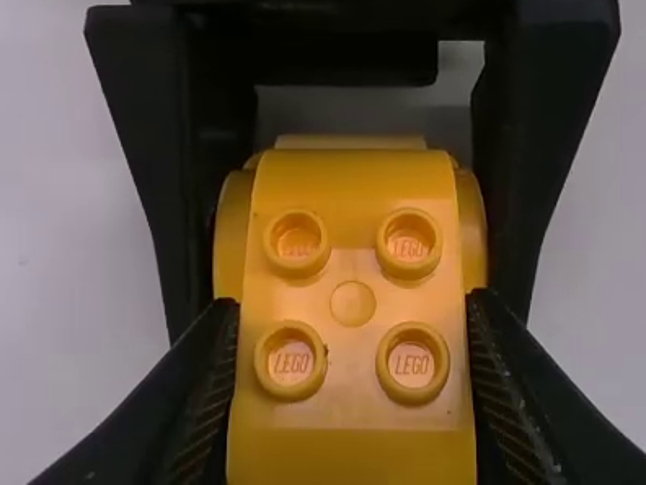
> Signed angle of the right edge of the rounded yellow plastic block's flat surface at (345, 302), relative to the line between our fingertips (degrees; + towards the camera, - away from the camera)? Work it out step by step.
Normal (right, down, forward): [-0.03, -0.33, -0.94]
Line between the fingertips: [1.00, 0.00, -0.05]
Result: -1
